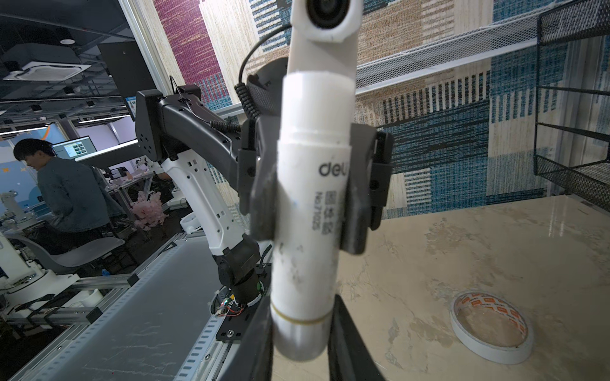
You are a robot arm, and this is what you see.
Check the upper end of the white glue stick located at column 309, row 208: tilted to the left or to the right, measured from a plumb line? Right.
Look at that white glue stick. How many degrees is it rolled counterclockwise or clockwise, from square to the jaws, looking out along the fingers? 4 degrees CW.
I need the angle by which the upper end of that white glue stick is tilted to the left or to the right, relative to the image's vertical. 4 degrees right.
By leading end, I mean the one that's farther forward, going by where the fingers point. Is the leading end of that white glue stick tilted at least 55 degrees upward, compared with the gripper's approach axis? Yes.
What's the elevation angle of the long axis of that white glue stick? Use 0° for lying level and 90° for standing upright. 68 degrees.
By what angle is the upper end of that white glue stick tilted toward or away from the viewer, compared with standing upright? 7 degrees away.
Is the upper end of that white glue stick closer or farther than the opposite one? Closer.
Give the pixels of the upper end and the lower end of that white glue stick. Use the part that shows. column 320, row 71 and column 297, row 360
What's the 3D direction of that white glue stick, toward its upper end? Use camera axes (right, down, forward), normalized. [0.08, -0.98, -0.21]
